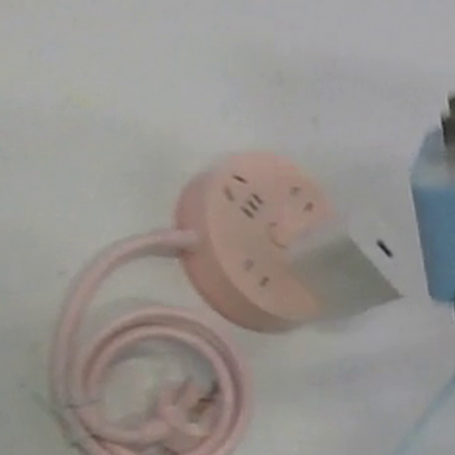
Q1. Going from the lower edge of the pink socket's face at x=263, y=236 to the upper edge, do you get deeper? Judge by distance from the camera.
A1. yes

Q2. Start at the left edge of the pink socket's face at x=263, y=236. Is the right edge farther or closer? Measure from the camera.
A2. farther

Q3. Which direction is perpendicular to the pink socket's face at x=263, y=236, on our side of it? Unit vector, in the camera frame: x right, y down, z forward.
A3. (0.58, -0.32, -0.75)

